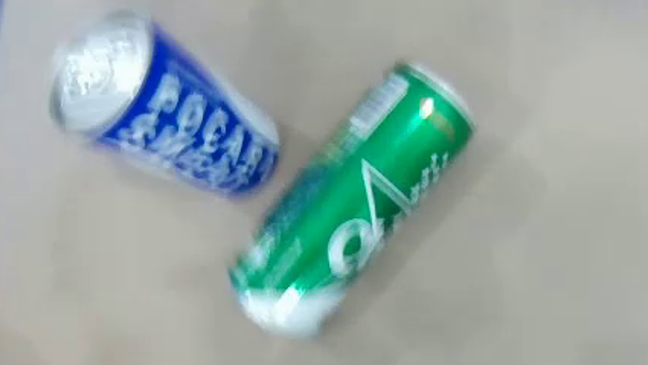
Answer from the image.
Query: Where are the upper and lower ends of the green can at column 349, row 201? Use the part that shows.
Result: column 445, row 82 and column 259, row 324
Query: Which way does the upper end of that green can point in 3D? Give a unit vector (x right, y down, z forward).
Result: [0.60, -0.80, -0.02]
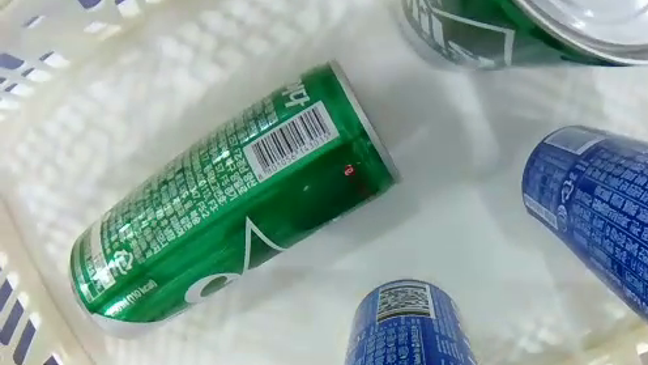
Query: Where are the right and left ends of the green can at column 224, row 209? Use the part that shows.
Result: column 371, row 119 and column 86, row 311
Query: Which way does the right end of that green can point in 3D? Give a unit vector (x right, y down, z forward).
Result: [0.85, -0.50, -0.16]
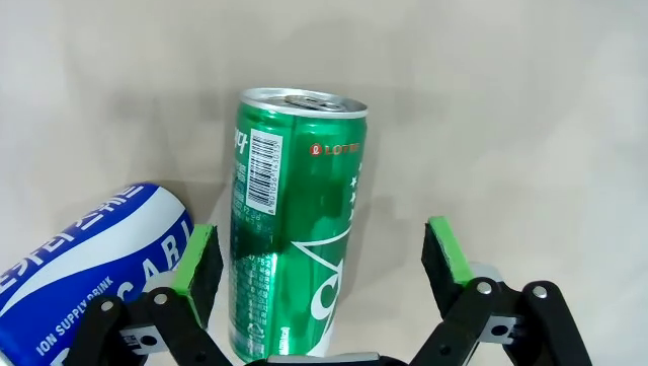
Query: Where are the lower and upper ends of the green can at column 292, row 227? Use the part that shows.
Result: column 283, row 365 and column 303, row 89
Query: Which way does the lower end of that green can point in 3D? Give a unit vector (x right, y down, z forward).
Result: [-0.10, 0.93, 0.36]
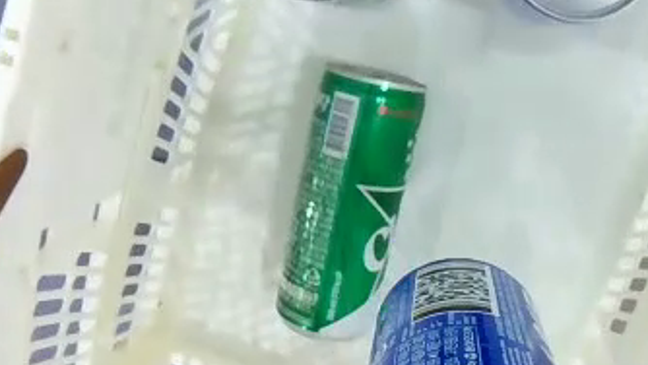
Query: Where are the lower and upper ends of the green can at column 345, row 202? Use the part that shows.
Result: column 315, row 334 and column 379, row 71
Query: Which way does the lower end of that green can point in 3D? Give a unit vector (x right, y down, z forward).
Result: [-0.22, 0.94, 0.24]
